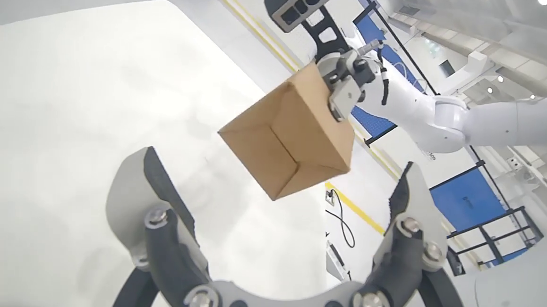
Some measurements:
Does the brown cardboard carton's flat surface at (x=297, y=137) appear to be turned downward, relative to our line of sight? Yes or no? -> yes
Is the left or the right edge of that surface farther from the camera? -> left
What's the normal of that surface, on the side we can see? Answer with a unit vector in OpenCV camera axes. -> x=-0.45, y=0.56, z=-0.70
